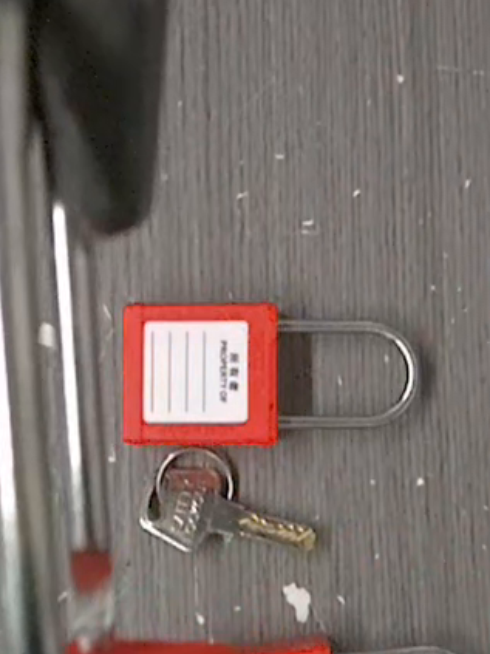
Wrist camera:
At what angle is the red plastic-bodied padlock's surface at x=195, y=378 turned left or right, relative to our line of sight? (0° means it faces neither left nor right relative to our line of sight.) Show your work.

Normal (right, down, forward): x=-0.06, y=-0.07, z=-1.00
Result: Left by 6 deg

